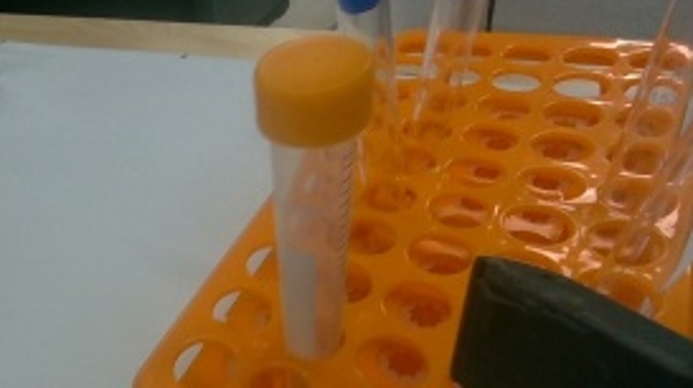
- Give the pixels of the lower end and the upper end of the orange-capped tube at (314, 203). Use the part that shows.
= (311, 359) and (315, 36)
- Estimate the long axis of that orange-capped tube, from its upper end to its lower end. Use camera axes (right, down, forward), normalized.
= [-0.03, 0.75, 0.66]
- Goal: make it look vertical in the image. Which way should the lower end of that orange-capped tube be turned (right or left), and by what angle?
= Turn it 1 deg right.
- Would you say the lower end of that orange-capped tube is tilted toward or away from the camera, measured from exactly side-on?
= Away from the camera.
